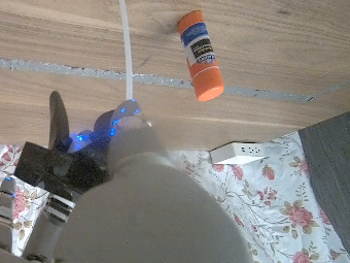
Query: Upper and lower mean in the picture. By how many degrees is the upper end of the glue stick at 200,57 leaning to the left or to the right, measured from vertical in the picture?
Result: left by 17 degrees
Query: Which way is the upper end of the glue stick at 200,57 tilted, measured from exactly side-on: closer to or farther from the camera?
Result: farther
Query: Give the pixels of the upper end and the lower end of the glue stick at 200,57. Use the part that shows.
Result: 187,14 and 213,98
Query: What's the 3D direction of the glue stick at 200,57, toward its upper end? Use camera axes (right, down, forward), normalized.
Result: x=-0.27, y=-0.90, z=0.34
